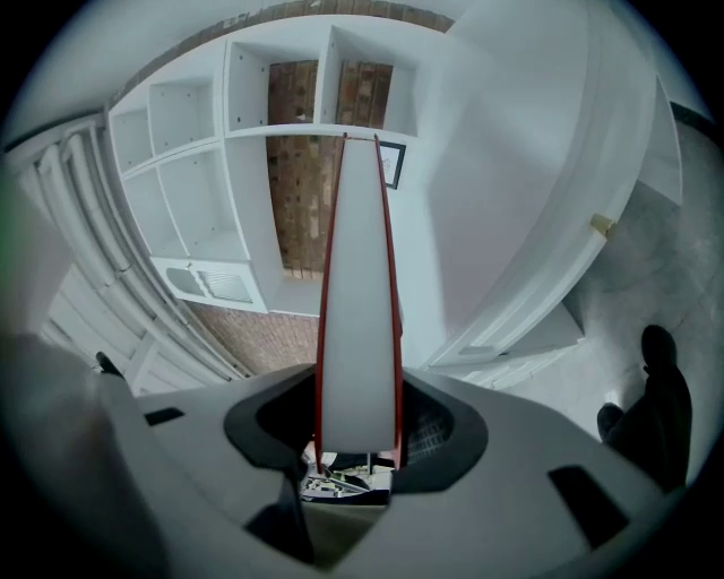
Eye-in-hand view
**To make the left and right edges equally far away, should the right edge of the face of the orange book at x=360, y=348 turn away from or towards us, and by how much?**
Turn it 4° towards us

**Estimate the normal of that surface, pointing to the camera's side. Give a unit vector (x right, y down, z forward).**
(0.08, -0.36, -0.93)

